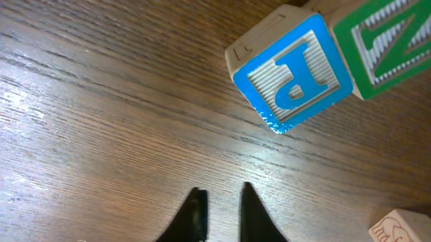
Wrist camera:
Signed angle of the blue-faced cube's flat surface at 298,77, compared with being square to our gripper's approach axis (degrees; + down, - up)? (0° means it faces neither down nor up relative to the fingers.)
6

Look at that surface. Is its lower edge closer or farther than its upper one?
farther

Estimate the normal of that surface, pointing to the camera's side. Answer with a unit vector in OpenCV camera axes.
[0.01, 0.53, -0.85]

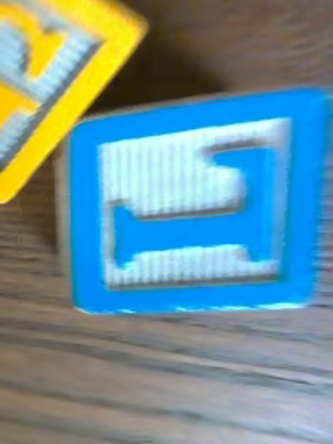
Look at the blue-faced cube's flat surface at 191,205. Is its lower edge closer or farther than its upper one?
farther

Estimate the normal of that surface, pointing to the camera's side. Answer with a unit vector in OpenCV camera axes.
[0.22, 0.21, -0.95]

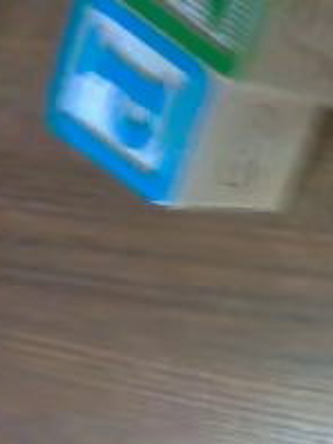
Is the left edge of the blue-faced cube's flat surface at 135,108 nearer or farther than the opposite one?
farther

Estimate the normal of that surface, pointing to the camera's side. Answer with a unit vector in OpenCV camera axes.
[-0.74, 0.07, -0.67]

